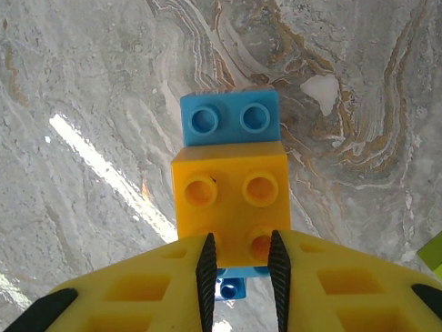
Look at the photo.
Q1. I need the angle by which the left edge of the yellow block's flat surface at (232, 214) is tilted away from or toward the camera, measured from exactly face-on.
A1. 0 degrees

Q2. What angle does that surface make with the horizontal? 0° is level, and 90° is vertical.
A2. 4 degrees

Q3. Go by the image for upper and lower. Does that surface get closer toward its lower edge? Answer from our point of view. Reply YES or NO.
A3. NO

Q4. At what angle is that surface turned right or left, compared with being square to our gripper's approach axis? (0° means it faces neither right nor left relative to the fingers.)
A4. 1 degree right

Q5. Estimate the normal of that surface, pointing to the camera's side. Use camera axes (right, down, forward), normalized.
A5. x=-0.03, y=0.23, z=-0.97

